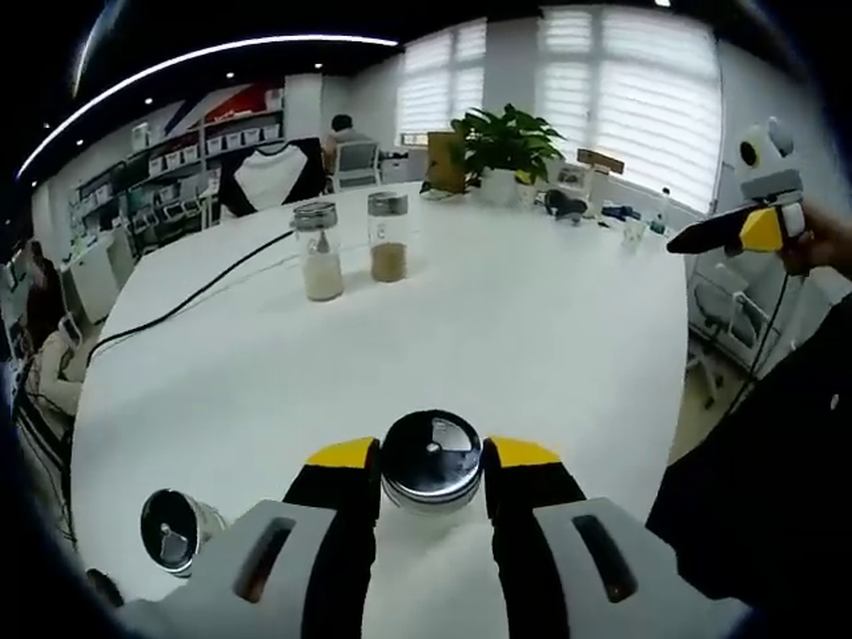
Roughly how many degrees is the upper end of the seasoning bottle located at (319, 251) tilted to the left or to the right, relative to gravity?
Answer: 1° to the right
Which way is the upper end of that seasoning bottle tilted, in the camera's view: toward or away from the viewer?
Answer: Toward the viewer
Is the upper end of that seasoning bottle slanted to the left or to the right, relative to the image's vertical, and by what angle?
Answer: 7° to the left
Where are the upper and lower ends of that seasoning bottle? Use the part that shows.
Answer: (314, 202) and (326, 300)
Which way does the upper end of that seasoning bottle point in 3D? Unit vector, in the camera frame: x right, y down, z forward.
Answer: (0.05, -0.81, -0.58)
